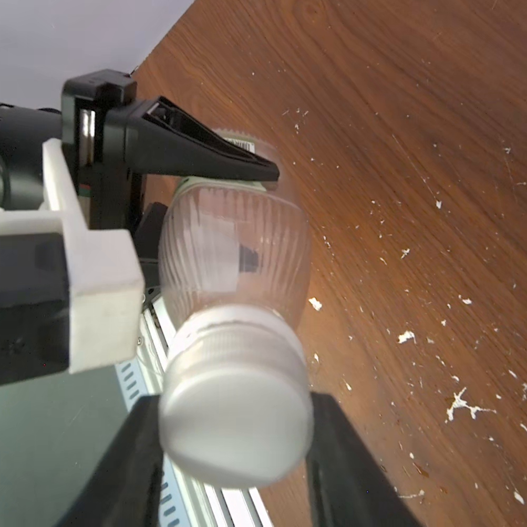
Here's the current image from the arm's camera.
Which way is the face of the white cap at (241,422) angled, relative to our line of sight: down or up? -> Down.
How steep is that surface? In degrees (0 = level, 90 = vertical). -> 39 deg.
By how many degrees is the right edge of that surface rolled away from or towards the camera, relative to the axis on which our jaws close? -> Towards the camera by 1 deg.
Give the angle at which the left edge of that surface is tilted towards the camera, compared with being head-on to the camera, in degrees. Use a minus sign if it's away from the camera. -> 2
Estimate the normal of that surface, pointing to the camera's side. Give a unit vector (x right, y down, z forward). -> x=0.09, y=0.34, z=-0.94
